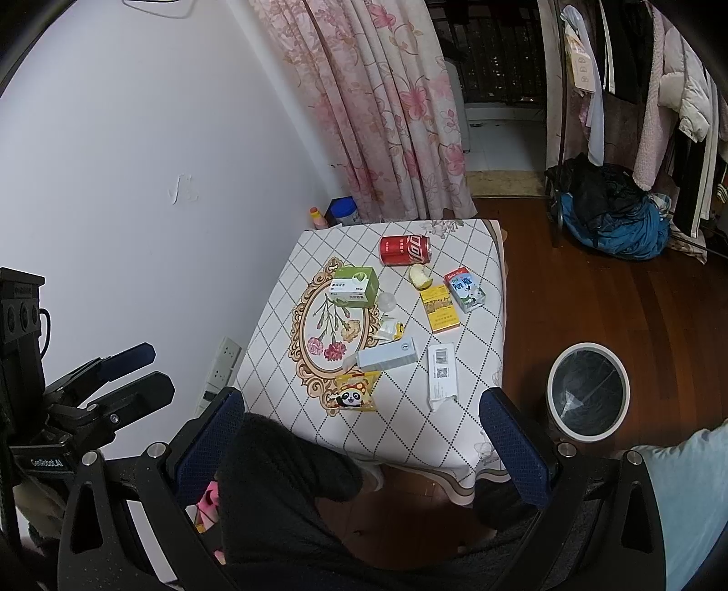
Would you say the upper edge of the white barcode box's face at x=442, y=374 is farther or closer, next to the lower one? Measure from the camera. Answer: farther
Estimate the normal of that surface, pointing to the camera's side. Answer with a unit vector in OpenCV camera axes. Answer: [-0.30, -0.57, -0.76]
